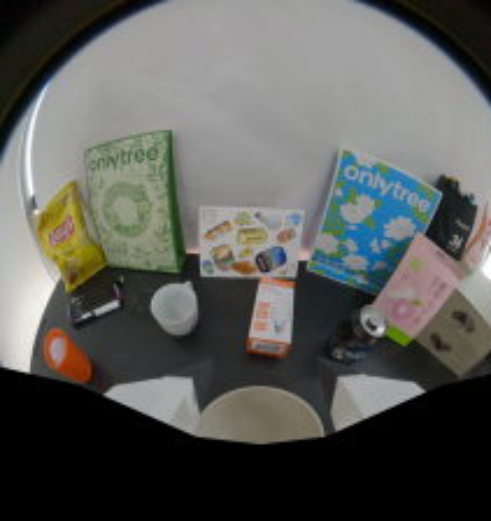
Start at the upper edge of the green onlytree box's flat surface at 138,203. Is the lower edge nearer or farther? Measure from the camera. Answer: Farther.
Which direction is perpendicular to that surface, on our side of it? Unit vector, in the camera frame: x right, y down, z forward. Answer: [-0.03, 0.59, -0.81]
